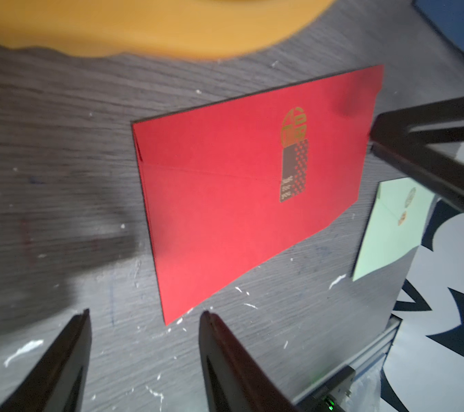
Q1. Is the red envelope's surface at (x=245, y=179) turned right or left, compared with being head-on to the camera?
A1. Right

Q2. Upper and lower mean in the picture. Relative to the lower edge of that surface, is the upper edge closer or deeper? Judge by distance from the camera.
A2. Closer

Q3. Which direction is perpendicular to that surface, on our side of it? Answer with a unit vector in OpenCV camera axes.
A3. (0.74, 0.29, -0.61)

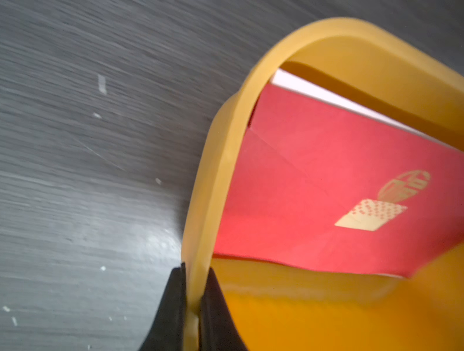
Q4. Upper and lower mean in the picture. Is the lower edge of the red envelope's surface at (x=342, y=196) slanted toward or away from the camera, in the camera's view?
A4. Away

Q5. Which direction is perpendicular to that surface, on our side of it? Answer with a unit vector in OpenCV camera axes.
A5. (0.28, 0.55, -0.79)

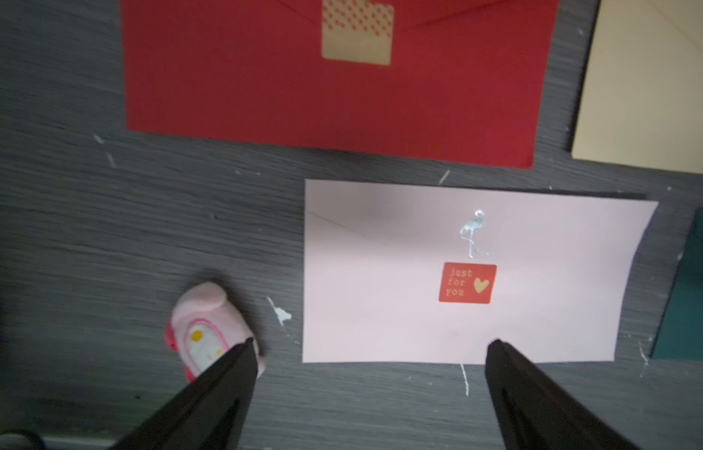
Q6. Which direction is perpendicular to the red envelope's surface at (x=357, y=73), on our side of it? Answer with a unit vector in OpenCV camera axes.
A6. (0.03, 0.20, -0.98)

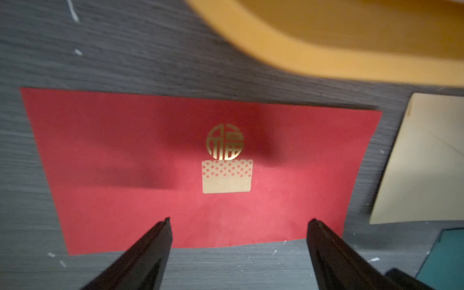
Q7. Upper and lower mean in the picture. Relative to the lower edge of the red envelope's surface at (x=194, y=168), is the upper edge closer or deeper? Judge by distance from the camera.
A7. Closer

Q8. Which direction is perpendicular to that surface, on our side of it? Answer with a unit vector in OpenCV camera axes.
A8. (0.11, 0.36, -0.93)

